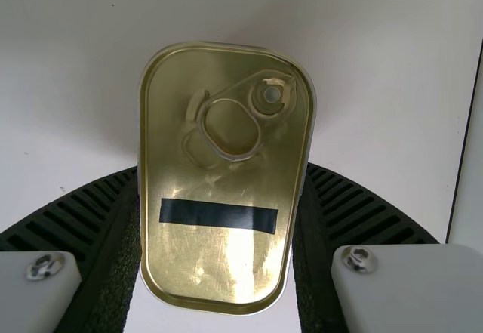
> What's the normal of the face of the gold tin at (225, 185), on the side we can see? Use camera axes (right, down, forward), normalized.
(-0.02, 0.25, -0.97)
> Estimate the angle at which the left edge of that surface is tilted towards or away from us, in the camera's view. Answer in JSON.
{"direction": "away", "degrees": 4}
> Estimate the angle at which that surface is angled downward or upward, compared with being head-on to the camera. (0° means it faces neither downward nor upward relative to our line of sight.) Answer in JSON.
{"direction": "down", "degrees": 18}
